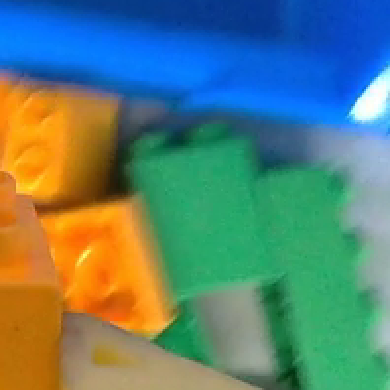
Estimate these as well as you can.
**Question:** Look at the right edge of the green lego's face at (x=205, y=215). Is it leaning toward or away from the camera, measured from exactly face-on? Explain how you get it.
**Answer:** Normal (right, down, forward): [0.20, 0.06, -0.98]
Result: Away.

